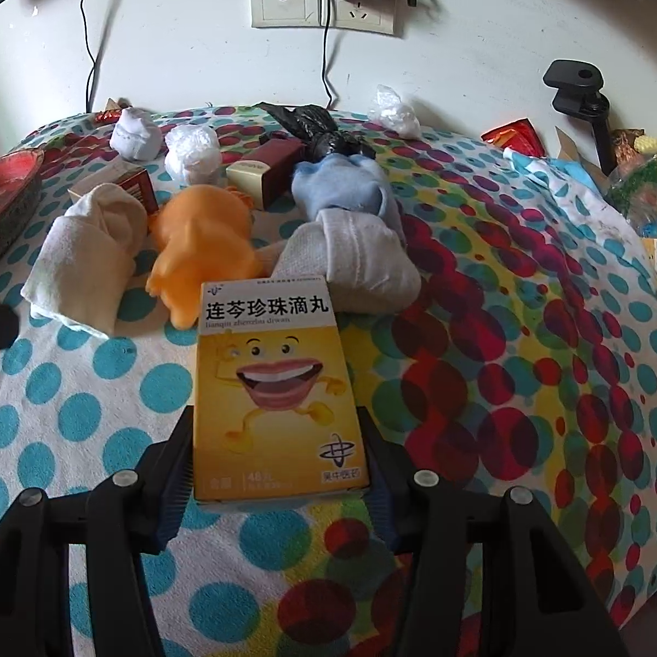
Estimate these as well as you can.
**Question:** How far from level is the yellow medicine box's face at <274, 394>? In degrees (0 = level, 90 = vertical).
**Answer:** 2 deg

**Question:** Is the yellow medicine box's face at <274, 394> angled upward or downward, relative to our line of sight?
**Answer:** up

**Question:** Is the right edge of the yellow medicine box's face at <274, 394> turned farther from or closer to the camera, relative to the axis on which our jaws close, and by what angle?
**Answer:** 0 deg

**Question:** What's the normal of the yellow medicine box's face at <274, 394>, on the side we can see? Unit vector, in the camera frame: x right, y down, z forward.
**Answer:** x=0.12, y=-0.61, z=-0.79

